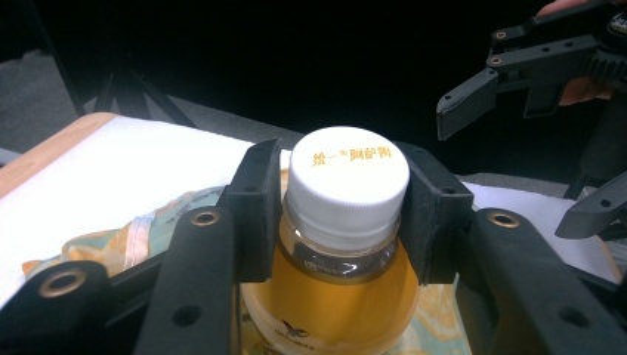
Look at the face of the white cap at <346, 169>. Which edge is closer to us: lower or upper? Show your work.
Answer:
Normal (right, down, forward): (0.11, -0.65, -0.75)
Result: The lower edge
